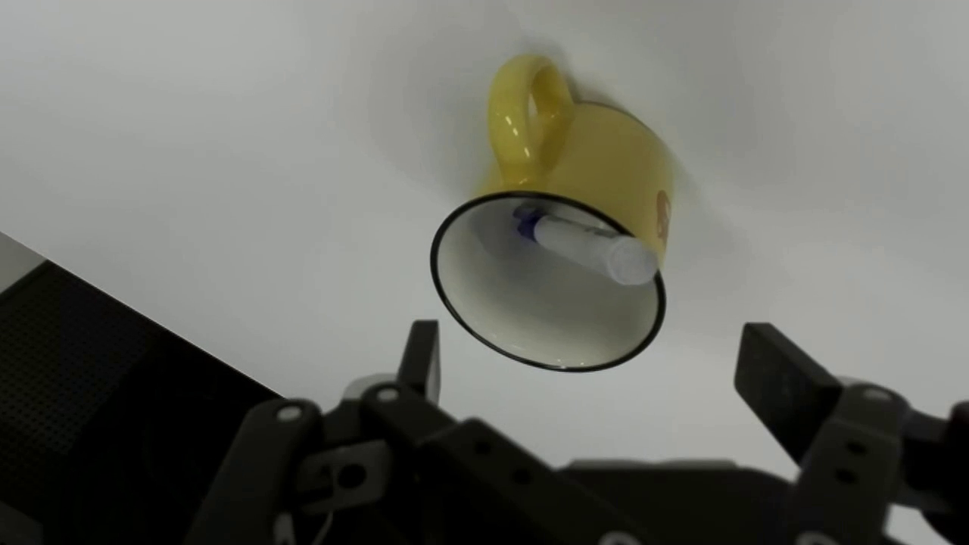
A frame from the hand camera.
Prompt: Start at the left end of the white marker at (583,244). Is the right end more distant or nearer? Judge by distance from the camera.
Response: nearer

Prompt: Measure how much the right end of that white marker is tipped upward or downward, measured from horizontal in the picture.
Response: 22° down

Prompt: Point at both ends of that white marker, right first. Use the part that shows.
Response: (655,274) and (512,216)

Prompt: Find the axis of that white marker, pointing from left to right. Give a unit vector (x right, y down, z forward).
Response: [0.19, 0.19, -0.96]

